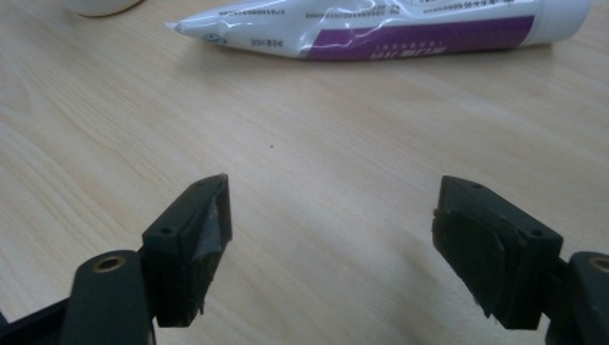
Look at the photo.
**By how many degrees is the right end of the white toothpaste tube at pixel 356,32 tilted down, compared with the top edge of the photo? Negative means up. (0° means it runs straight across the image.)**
1

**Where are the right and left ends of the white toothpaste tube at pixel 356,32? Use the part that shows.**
578,36 and 168,30

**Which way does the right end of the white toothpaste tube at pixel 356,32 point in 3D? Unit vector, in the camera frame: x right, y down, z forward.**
(0.99, 0.07, -0.12)

